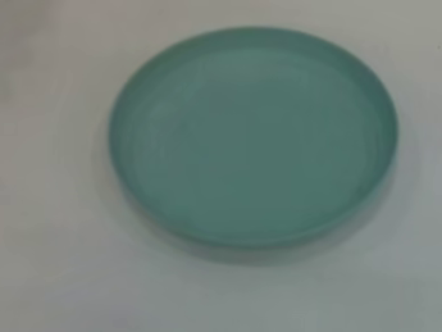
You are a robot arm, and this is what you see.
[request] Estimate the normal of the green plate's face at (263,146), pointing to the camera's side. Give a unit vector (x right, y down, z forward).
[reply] [-0.05, -0.63, -0.78]
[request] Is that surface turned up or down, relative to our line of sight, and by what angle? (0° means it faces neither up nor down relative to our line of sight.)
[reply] 40 degrees up
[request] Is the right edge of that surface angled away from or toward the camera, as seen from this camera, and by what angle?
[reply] 0 degrees
